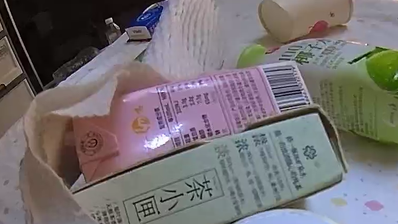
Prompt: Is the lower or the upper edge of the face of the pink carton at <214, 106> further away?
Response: Upper

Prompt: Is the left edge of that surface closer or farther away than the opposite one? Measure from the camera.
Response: Closer

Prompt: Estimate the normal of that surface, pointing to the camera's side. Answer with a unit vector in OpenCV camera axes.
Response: x=0.20, y=-0.46, z=-0.86

